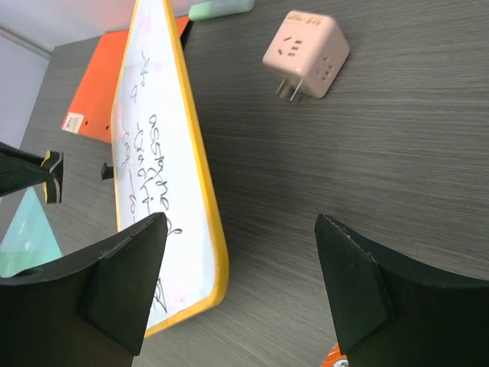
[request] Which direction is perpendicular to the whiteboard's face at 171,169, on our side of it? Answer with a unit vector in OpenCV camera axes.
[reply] x=-0.85, y=-0.02, z=-0.53
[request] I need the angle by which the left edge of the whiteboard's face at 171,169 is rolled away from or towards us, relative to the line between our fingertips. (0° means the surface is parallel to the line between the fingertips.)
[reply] 58 degrees away from us
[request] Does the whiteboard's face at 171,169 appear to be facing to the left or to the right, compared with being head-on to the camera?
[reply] to the left
